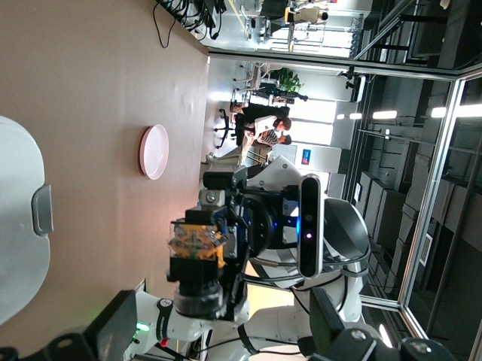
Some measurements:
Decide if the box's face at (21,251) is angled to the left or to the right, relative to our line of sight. Right
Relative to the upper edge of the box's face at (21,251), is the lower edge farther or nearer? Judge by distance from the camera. Farther
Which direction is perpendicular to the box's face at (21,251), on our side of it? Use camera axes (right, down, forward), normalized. x=0.98, y=0.18, z=-0.12
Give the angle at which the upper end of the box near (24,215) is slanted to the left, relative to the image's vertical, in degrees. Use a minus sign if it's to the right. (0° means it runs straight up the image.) 2
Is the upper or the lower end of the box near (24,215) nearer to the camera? Upper
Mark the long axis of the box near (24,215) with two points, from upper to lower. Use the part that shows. (21,117) and (27,318)
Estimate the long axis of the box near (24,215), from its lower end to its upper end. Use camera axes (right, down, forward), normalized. x=0.12, y=-0.98, z=-0.19
